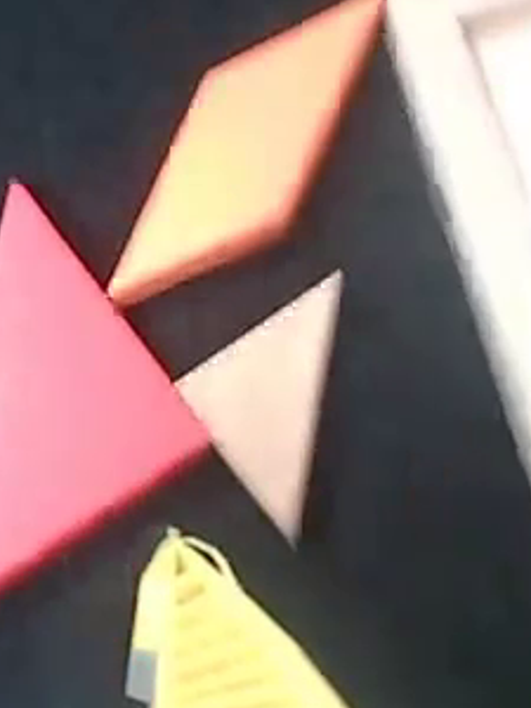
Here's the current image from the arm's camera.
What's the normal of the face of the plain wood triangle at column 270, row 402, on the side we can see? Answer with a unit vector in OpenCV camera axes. [-0.09, -0.27, -0.96]
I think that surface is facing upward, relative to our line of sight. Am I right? Yes.
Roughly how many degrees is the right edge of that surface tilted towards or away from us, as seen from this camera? Towards by 5 degrees.
